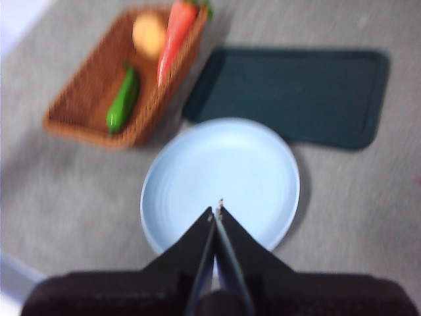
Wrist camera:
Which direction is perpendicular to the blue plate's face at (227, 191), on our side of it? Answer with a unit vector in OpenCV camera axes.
x=-0.33, y=-0.46, z=-0.82
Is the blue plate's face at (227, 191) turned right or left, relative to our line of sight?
Left.
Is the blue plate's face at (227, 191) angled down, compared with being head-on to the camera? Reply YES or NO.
NO
